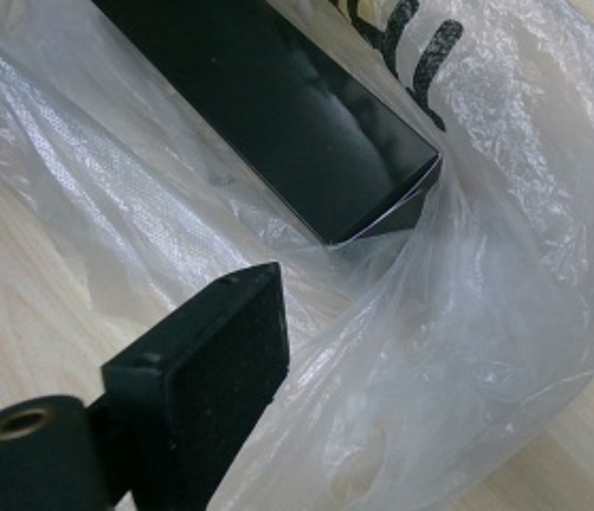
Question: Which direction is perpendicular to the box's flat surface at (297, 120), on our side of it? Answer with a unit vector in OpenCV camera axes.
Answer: x=-0.37, y=-0.31, z=-0.87

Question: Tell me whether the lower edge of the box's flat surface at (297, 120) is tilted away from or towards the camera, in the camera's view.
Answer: towards

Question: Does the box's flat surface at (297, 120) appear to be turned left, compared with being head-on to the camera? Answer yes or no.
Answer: yes

